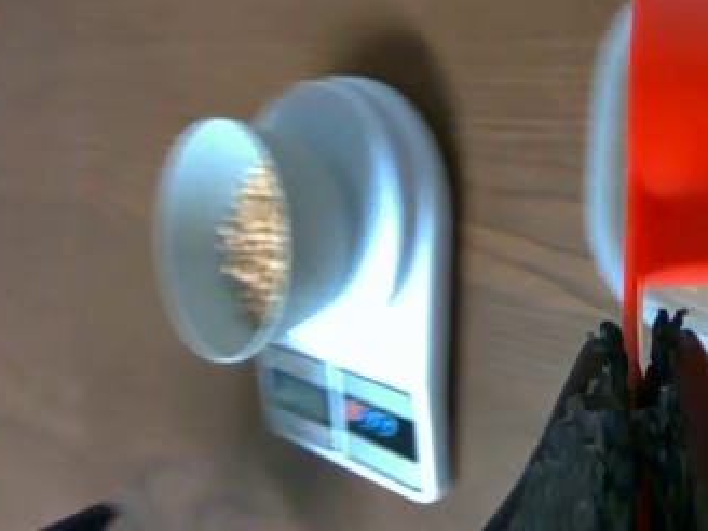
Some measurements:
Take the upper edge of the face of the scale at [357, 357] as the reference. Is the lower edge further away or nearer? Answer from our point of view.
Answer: further away
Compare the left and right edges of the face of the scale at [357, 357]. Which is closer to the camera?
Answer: the right edge
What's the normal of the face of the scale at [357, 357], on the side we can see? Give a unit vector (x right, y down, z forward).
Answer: (-0.80, 0.24, -0.55)
